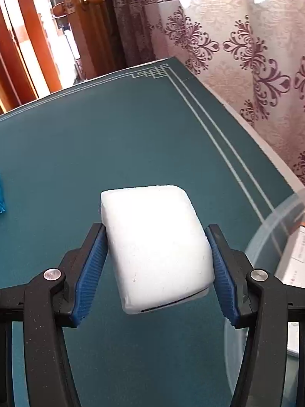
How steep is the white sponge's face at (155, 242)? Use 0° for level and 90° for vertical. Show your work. Normal (right, down, forward): x=0.10, y=-0.56, z=-0.82
Up: x=-0.19, y=-0.60, z=-0.77
Result: 17°
